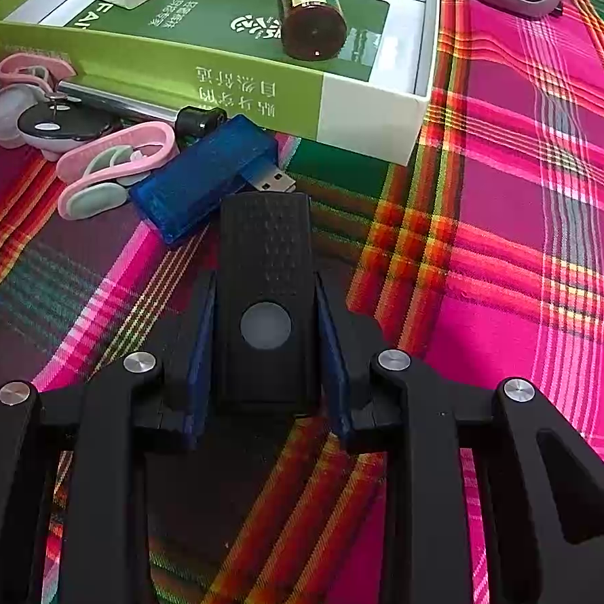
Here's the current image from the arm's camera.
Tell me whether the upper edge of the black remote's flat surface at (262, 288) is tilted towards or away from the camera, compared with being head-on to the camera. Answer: away
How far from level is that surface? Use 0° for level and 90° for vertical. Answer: 2 deg
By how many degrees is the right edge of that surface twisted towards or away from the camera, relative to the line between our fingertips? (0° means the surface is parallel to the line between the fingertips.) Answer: 4 deg towards
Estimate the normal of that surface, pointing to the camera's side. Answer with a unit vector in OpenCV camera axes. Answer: (0.03, -0.33, -0.94)
